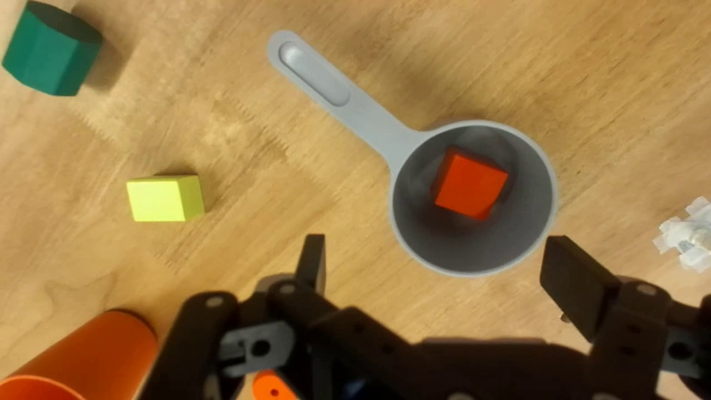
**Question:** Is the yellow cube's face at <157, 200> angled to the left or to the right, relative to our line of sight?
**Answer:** to the left

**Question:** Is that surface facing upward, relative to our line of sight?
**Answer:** no

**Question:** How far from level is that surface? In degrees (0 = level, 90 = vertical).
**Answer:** 2 degrees

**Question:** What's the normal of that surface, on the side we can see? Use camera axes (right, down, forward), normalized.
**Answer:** x=-0.09, y=0.31, z=-0.95

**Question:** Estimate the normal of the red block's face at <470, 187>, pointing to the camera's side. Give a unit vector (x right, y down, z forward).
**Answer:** x=-0.18, y=0.36, z=-0.91

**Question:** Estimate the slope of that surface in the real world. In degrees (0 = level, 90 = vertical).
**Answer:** 6 degrees

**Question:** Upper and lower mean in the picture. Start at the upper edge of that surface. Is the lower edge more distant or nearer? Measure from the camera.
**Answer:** more distant

